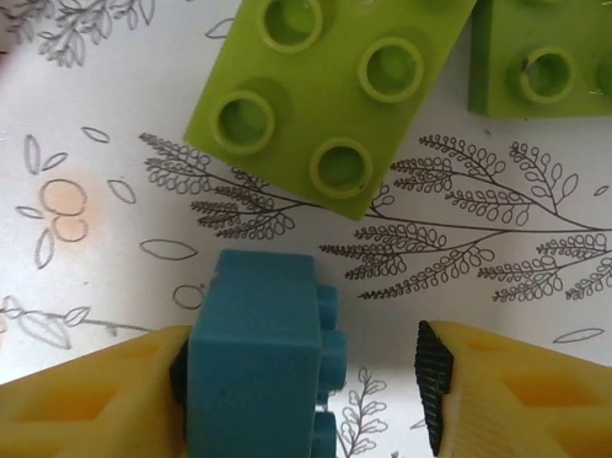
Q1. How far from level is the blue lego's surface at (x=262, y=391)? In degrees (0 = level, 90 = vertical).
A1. 2 deg

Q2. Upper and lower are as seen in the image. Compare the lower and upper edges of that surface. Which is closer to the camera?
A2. Upper

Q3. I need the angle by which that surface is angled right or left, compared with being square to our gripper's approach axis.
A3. Left by 1 deg

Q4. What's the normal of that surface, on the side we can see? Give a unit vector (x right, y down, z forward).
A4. (-0.01, 0.35, -0.94)

